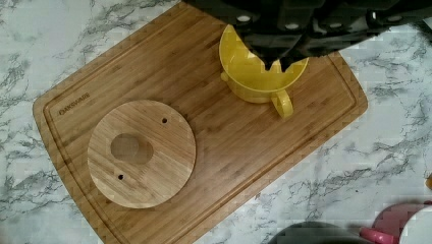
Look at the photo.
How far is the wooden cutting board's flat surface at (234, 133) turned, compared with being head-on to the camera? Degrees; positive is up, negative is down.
9
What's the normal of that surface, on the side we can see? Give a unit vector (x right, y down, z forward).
[-0.04, -0.19, -0.98]
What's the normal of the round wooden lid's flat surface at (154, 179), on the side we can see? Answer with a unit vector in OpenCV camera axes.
[-0.05, -0.20, -0.98]
